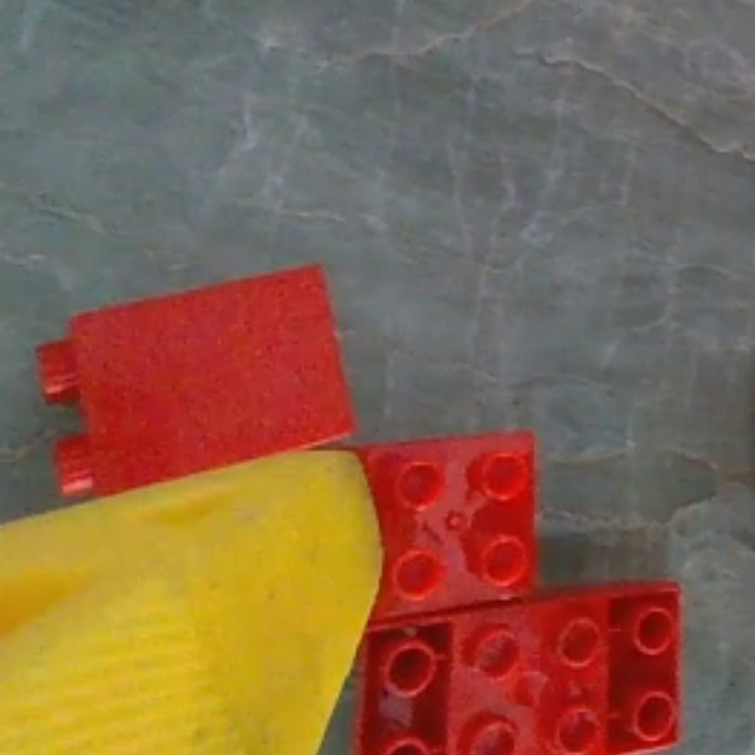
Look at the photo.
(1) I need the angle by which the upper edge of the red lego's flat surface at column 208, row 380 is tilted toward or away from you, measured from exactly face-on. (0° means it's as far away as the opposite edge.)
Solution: 2 deg away.
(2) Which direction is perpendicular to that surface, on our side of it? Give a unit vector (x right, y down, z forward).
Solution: x=0.19, y=-0.03, z=-0.98
